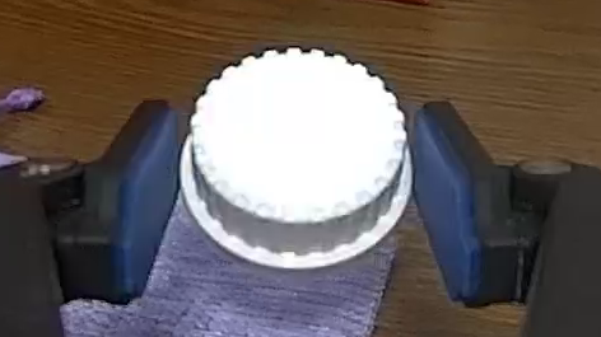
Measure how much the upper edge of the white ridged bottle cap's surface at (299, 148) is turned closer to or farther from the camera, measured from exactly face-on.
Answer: farther from the camera by 33 degrees
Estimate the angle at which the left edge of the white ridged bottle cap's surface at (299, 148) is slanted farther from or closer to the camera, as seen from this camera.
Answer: farther from the camera by 1 degree
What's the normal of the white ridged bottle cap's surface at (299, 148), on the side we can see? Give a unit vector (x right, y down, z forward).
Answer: [-0.02, -0.53, -0.85]
